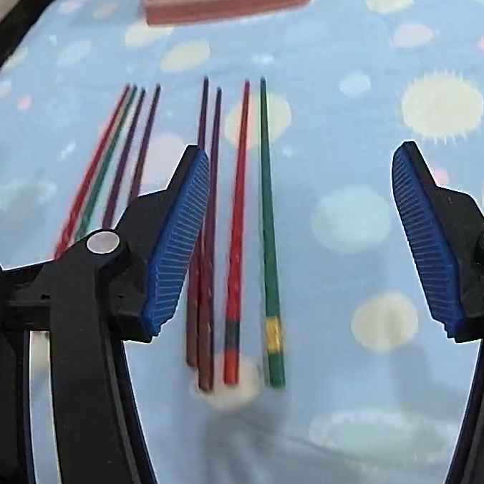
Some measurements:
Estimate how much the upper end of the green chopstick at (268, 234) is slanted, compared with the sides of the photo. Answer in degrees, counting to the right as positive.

-3

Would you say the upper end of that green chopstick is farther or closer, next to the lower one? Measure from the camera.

Farther

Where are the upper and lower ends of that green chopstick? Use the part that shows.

(262, 77) and (277, 388)

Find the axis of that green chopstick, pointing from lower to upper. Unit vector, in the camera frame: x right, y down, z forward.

(0.00, -0.88, 0.48)

